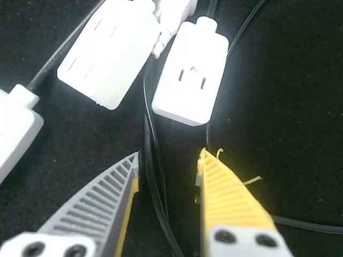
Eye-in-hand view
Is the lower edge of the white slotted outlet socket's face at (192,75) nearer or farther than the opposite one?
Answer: nearer
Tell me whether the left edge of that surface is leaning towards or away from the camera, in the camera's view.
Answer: towards
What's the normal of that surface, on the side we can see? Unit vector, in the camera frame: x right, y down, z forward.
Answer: (0.17, -0.10, -0.98)
